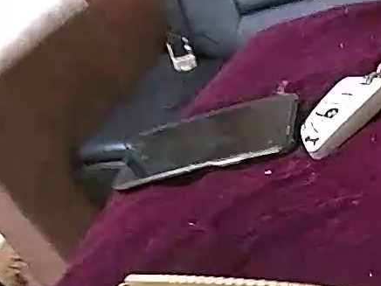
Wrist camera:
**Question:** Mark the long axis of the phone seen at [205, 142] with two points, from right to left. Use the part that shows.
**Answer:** [304, 118] and [108, 173]

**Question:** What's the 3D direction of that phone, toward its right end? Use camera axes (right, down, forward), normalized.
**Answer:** (0.87, -0.26, -0.43)

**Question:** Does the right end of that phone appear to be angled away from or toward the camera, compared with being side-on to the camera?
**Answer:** Toward the camera

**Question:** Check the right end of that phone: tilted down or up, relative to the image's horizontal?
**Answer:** Up

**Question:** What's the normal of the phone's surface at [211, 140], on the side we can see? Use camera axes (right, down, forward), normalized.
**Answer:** (-0.46, -0.73, -0.49)

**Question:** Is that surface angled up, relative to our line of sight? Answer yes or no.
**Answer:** Yes

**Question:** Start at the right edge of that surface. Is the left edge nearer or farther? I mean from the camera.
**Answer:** Farther

